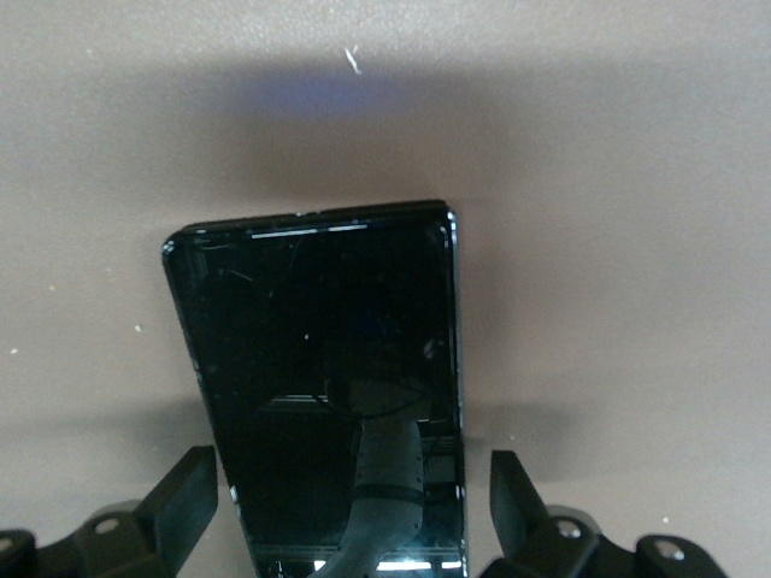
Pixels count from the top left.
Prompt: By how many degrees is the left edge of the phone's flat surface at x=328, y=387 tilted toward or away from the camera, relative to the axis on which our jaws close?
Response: 0°

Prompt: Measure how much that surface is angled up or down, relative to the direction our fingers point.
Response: 15° down

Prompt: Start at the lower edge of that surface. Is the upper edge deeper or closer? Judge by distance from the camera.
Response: Closer

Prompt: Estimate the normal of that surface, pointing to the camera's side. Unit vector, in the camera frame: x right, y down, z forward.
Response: [0.00, 0.37, -0.93]

